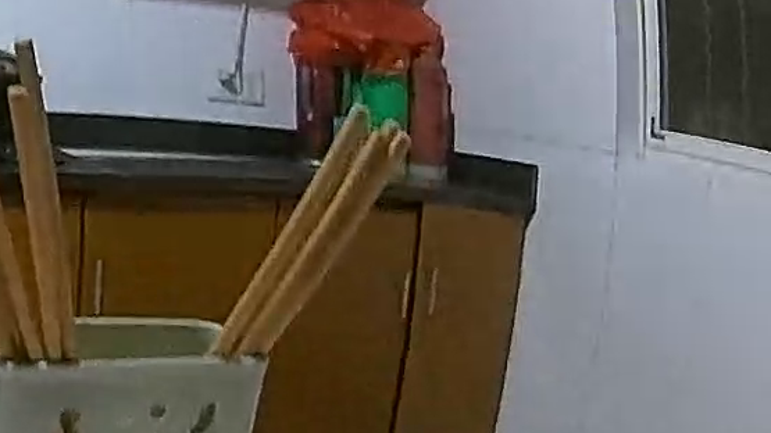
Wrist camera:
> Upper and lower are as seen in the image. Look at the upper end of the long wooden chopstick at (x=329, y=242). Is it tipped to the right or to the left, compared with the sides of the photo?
right
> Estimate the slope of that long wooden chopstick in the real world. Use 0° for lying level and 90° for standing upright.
62 degrees
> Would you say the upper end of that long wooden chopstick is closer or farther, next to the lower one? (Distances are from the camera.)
closer
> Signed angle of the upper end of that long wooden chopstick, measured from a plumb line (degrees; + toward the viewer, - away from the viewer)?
6
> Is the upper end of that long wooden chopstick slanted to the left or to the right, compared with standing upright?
right
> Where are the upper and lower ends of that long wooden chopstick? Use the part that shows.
(x=400, y=128) and (x=253, y=353)
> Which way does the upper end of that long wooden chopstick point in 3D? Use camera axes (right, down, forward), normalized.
[0.58, -0.81, -0.13]
